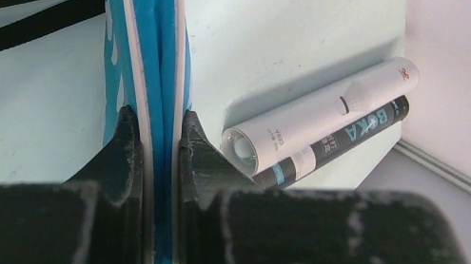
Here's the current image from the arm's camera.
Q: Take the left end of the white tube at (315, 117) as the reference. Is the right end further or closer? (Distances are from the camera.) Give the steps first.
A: Ends: right (415, 66); left (227, 162)
Axis, left to right (right, down, forward): x=0.74, y=-0.35, z=0.58
Result: further
